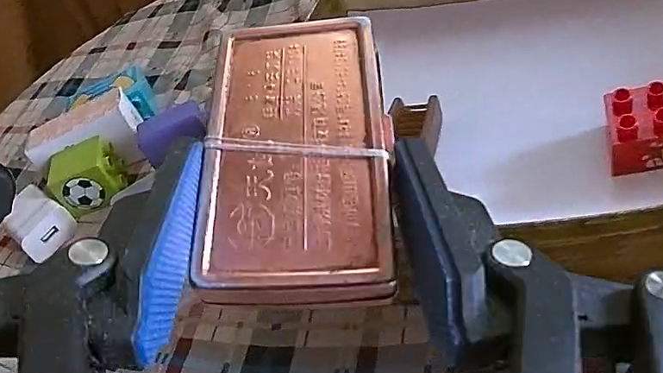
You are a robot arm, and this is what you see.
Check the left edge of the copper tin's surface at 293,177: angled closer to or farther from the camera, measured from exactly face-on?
farther

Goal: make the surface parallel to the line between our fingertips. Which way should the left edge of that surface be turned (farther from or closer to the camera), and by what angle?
turn it closer to the camera by 9°

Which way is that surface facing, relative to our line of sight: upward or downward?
up

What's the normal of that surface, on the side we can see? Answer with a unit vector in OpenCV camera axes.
x=-0.09, y=-0.46, z=-0.88

